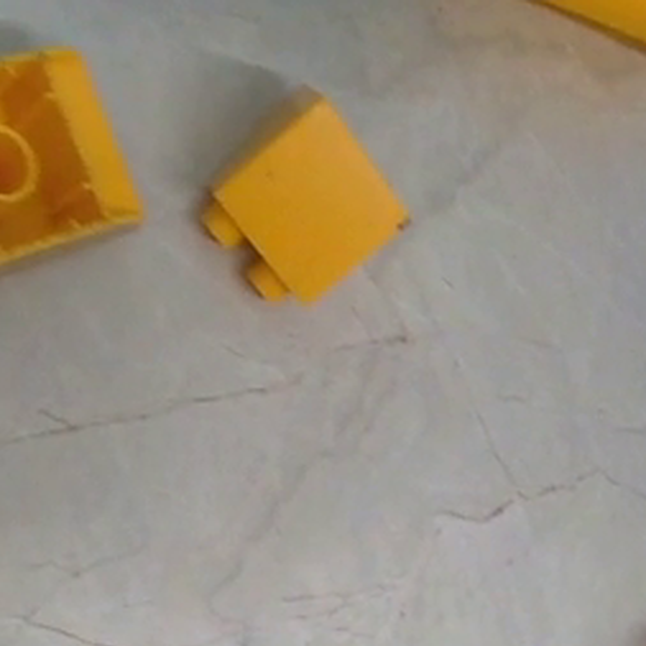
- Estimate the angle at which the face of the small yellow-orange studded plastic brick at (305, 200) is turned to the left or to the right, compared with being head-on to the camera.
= to the right by 6 degrees
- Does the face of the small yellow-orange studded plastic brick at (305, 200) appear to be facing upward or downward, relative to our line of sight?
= downward
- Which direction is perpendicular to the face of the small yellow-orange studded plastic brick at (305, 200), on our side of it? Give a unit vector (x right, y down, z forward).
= x=0.12, y=0.28, z=-0.95
